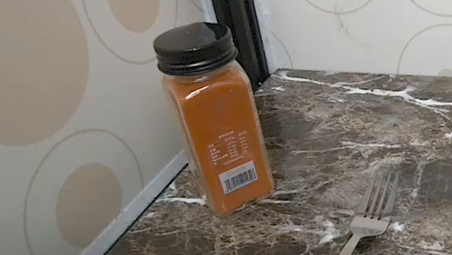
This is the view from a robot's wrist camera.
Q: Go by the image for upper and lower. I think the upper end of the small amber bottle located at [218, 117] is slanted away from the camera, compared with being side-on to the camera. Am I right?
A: no
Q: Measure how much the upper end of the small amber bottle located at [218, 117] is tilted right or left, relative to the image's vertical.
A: left by 17 degrees
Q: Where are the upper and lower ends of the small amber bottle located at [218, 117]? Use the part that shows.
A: [189, 23] and [245, 206]
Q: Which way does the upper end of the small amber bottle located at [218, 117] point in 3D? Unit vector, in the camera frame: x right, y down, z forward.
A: x=-0.26, y=-0.88, z=-0.40
